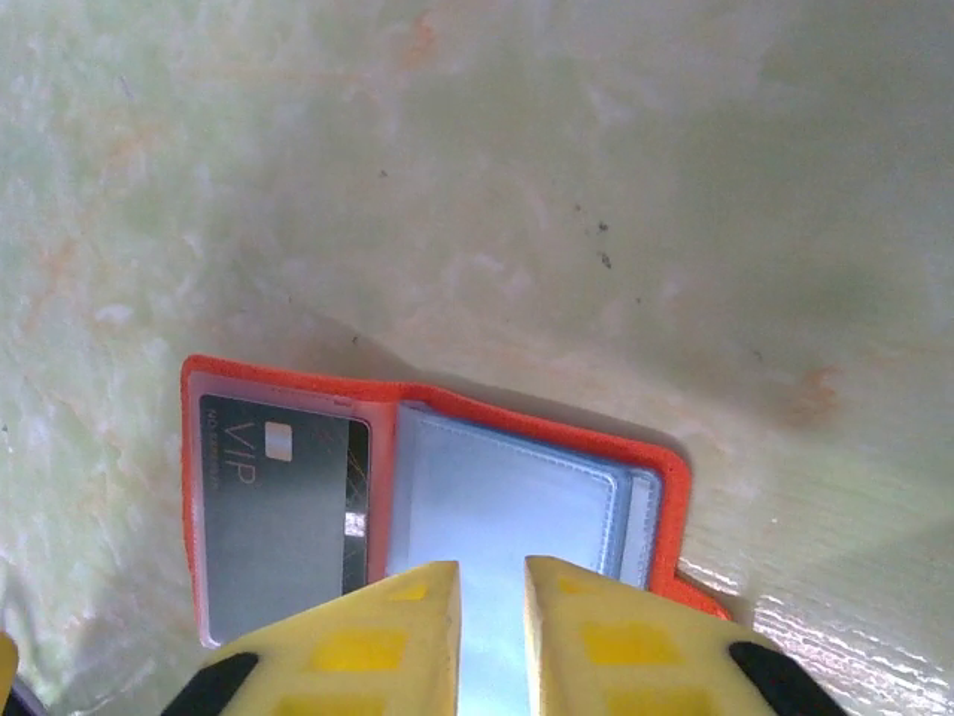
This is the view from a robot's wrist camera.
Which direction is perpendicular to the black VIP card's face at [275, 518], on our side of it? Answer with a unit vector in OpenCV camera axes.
x=-0.31, y=0.23, z=-0.92
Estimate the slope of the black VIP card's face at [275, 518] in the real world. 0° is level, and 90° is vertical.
13 deg
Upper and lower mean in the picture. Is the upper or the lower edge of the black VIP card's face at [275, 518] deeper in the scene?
lower
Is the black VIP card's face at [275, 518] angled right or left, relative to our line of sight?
left
